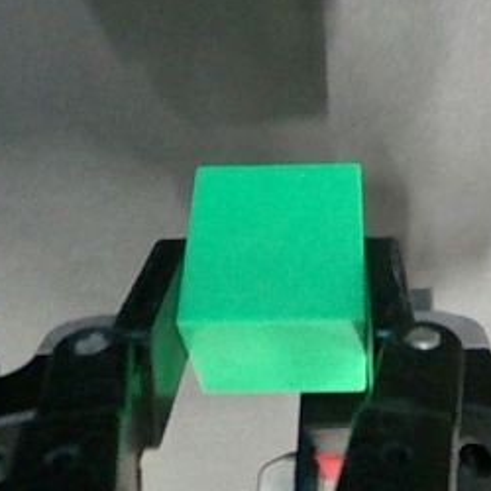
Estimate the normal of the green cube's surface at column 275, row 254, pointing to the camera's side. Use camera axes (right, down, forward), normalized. (-0.12, -0.48, -0.87)
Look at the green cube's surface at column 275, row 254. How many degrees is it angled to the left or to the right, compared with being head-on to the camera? 6 deg left
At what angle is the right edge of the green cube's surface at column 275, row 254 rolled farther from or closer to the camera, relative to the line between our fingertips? 1 deg closer
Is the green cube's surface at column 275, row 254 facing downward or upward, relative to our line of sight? Up
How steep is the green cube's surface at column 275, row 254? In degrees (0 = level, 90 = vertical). 86 deg
